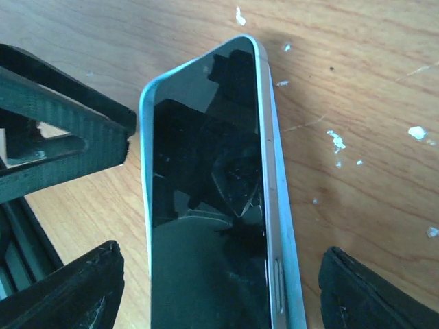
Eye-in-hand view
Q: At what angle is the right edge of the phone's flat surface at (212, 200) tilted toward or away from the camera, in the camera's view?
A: 42° toward the camera
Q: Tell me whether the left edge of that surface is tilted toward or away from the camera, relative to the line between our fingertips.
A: Away from the camera
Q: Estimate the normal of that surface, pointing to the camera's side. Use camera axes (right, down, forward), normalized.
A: x=-0.65, y=-0.09, z=-0.76
